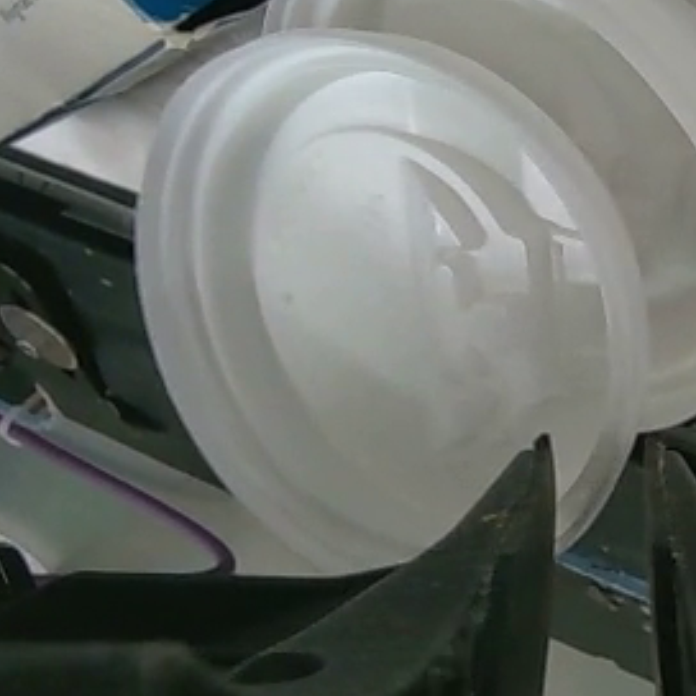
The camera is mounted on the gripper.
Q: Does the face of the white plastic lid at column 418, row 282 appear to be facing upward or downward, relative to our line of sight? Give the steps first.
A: Normal (right, down, forward): (-0.60, 0.46, -0.65)
Result: down
